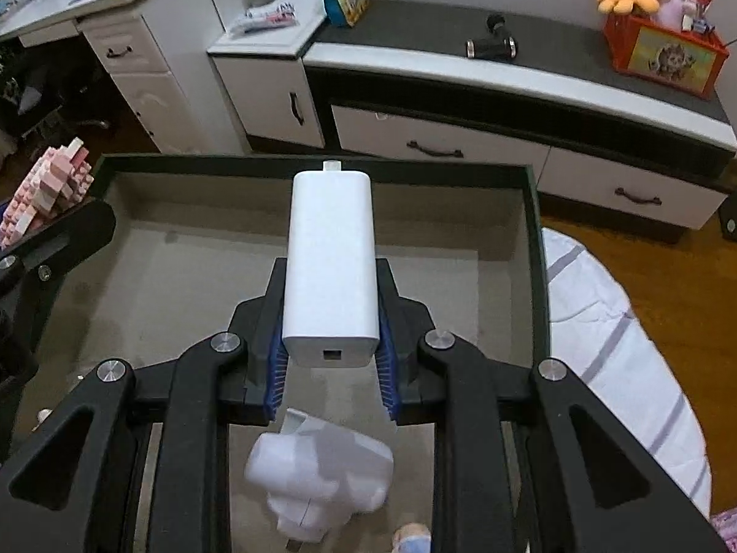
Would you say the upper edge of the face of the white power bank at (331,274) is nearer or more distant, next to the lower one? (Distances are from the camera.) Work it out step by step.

Normal (right, down, forward): [0.04, -0.45, -0.89]
Result: More distant

